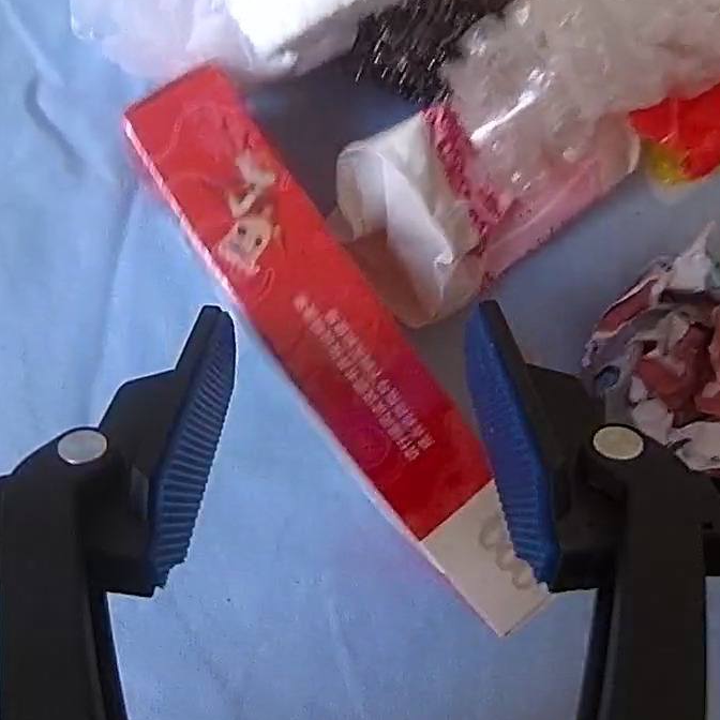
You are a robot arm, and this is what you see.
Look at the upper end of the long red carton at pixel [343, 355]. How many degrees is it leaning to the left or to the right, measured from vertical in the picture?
34 degrees to the left
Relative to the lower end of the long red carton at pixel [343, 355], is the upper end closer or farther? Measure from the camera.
Closer
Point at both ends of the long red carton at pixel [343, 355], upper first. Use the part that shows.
[169, 82] and [533, 614]
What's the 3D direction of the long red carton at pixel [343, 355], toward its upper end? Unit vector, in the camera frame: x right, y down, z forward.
[-0.54, -0.81, -0.22]
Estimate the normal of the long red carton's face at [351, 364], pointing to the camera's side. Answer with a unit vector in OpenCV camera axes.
[0.26, 0.09, -0.96]
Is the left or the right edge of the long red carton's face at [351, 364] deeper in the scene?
The right edge
